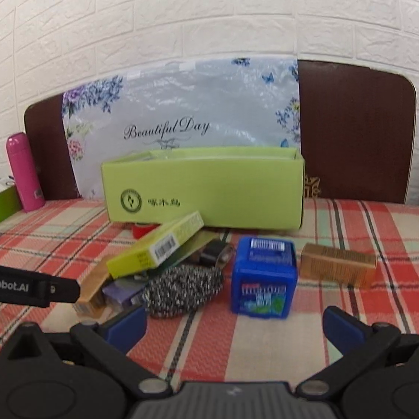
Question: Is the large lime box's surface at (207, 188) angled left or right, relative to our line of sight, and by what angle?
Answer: 16 degrees left

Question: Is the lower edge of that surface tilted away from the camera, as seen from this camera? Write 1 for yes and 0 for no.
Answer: 1

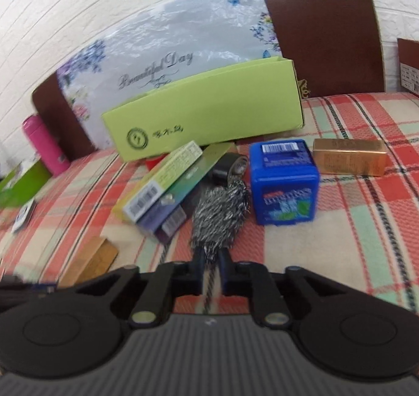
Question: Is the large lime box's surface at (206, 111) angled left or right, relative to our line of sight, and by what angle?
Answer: 12 degrees left

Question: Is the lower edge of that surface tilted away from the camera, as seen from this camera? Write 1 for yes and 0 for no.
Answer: 1

